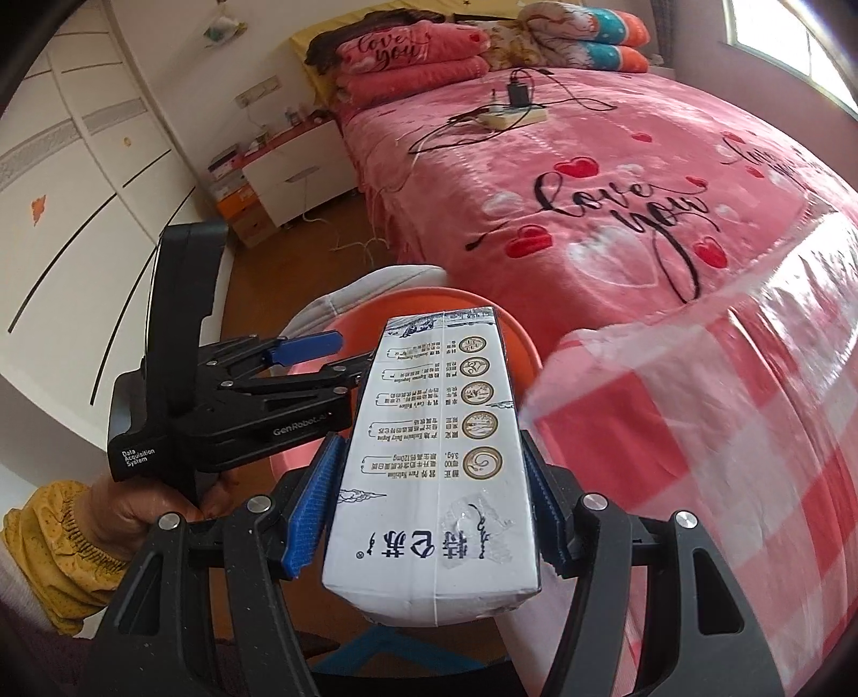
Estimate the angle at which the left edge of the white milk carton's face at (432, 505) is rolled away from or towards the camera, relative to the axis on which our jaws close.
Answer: 10° away.
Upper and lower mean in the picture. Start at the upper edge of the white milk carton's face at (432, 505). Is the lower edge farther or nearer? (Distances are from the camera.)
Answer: Nearer.
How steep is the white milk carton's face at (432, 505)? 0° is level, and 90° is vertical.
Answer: 16°.
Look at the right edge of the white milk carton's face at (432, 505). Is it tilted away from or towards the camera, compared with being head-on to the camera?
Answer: Towards.
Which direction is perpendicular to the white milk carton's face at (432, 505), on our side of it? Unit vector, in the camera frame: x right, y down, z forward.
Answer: x=-0.17, y=-0.77, z=-0.61
